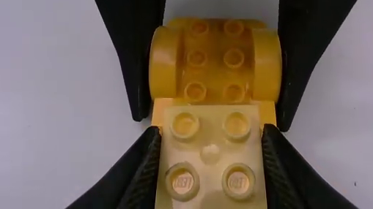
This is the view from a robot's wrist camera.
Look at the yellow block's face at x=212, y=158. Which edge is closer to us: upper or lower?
the lower edge
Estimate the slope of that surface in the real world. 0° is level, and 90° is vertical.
2°
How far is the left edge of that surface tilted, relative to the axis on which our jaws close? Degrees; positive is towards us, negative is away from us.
-1
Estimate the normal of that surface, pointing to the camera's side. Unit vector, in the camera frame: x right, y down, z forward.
[-0.11, -0.33, -0.94]
